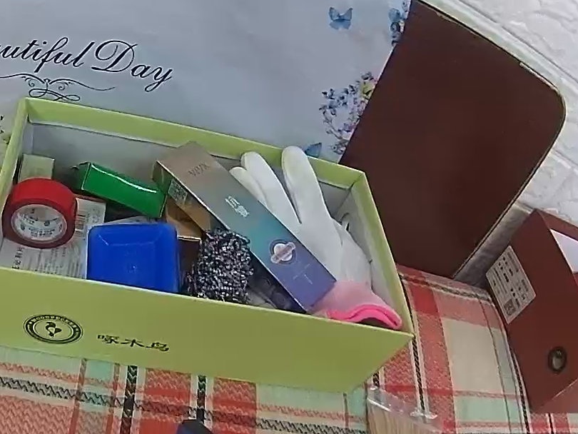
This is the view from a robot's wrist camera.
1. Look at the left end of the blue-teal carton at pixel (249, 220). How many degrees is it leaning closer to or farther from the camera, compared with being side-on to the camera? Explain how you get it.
Ends: left (170, 145); right (324, 298)
Axis, right to left (right, down, forward): x=-0.71, y=-0.68, z=0.17
Result: 13 deg farther from the camera.
